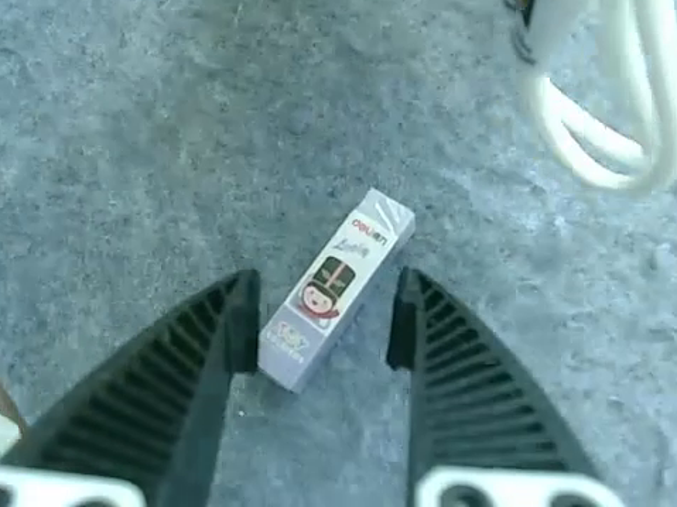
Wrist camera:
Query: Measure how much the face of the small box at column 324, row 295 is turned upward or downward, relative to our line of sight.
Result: 13 deg up
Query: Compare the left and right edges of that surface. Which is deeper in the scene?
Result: Left
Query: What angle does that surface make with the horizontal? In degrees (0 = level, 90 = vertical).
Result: 1 deg
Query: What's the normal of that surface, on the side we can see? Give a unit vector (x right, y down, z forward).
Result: [-0.13, -0.29, -0.95]
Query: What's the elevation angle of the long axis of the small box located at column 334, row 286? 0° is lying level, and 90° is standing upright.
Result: 1 deg
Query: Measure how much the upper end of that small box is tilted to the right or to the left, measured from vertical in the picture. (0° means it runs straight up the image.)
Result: 36 deg right
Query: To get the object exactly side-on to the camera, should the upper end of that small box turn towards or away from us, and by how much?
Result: Turn it 7 deg towards us
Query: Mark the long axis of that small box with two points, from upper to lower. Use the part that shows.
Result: column 396, row 200 and column 268, row 377
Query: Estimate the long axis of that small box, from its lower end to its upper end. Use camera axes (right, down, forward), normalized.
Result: [0.59, -0.79, 0.16]
